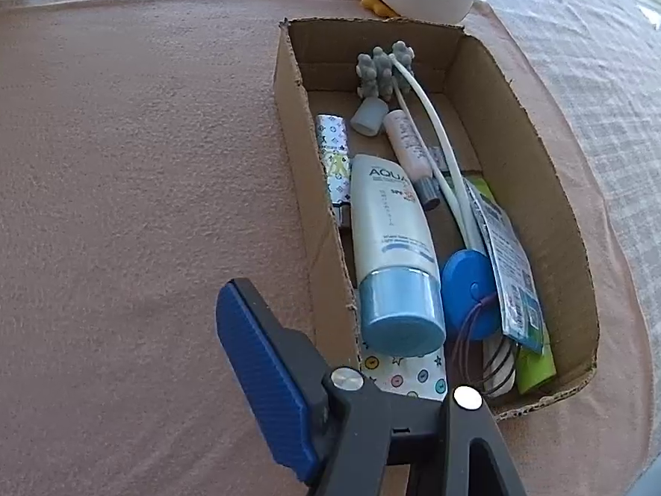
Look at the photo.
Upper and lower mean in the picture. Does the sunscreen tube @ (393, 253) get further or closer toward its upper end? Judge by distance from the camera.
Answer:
Further
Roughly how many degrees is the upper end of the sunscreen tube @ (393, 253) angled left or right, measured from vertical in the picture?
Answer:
10 degrees left
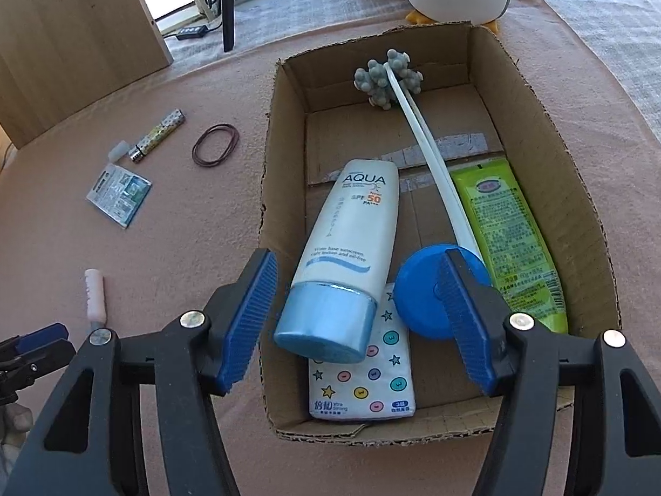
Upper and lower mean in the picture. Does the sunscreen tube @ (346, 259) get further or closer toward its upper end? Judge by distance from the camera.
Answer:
Further
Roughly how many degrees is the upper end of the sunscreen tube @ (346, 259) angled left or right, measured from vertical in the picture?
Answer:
17 degrees right
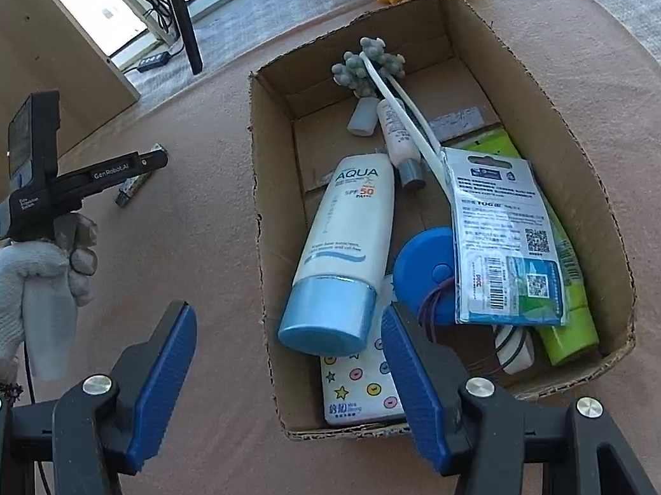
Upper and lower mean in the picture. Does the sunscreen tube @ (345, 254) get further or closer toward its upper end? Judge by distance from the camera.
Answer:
Further
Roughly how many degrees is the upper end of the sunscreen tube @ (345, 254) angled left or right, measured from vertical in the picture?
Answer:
14 degrees right
